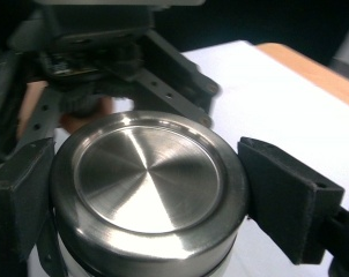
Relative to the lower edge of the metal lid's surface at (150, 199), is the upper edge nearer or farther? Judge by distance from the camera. Farther.
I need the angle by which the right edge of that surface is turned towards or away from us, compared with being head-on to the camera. 6 degrees away.
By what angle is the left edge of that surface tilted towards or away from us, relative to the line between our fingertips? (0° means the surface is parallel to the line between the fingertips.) 0 degrees.
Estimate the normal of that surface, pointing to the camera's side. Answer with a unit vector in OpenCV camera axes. [0.16, -0.66, -0.73]
